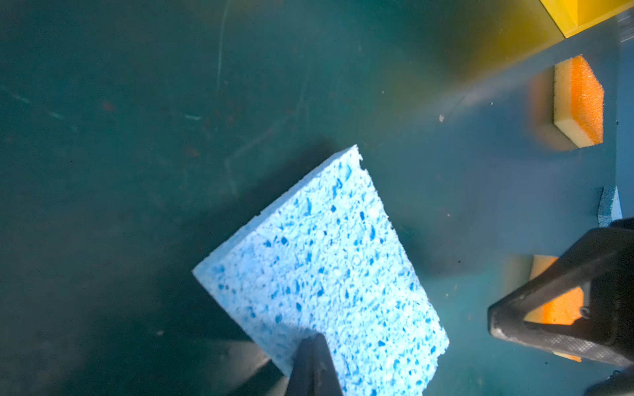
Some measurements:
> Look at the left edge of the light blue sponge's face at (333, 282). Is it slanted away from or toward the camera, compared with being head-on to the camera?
Toward
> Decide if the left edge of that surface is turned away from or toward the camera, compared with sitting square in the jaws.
Toward
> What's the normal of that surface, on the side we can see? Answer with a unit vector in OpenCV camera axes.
[0.45, -0.05, -0.89]
